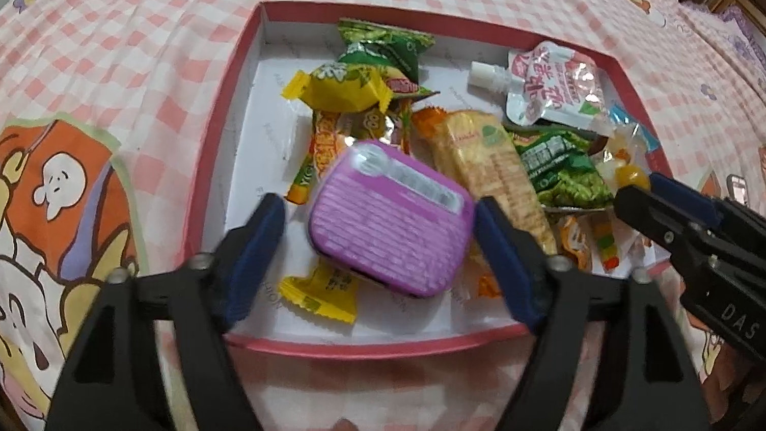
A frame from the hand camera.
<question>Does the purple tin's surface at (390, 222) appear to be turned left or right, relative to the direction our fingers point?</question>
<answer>right</answer>
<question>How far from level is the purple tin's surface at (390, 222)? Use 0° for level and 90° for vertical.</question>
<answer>17 degrees</answer>
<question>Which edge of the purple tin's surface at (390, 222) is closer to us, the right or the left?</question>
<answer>left</answer>
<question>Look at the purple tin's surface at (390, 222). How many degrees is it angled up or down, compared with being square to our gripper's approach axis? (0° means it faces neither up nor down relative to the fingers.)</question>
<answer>up by 38 degrees</answer>
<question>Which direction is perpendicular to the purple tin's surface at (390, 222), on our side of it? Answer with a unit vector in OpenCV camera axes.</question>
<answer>(0.29, -0.08, -0.95)</answer>
